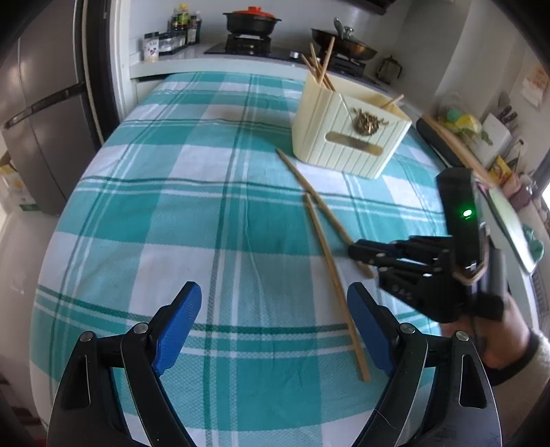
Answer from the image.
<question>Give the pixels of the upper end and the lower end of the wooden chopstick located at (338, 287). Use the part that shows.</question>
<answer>(304, 193) and (366, 381)</answer>
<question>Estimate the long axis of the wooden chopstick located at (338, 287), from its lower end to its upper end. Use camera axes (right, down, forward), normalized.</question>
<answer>x=-0.21, y=-0.82, z=0.53</answer>
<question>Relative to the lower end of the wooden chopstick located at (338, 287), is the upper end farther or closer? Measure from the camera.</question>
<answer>Farther</answer>
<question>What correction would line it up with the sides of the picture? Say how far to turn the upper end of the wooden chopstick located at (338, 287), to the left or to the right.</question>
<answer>Turn it 18 deg to the right</answer>
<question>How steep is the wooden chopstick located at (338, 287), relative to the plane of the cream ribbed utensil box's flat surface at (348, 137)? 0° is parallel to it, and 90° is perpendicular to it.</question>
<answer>75 deg</answer>
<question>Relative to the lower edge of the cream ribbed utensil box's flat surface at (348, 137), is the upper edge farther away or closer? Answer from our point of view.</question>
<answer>Closer</answer>
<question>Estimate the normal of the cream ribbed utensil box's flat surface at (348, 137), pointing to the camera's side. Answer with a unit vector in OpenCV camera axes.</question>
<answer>x=-0.05, y=0.81, z=-0.59</answer>
